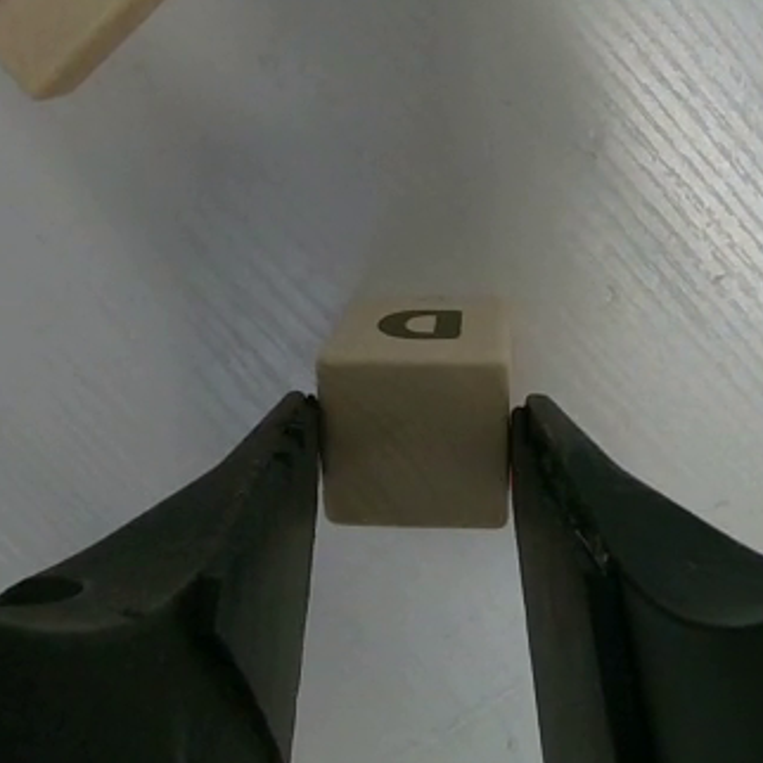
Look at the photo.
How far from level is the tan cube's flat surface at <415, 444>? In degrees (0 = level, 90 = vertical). 3°
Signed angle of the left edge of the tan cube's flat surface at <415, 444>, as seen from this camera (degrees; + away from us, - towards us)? 8
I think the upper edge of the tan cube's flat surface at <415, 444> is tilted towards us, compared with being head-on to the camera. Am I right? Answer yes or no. yes
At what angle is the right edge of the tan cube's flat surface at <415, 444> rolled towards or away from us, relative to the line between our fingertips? 7° towards
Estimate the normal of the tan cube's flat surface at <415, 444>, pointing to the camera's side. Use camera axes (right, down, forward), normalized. [-0.15, 0.42, -0.90]
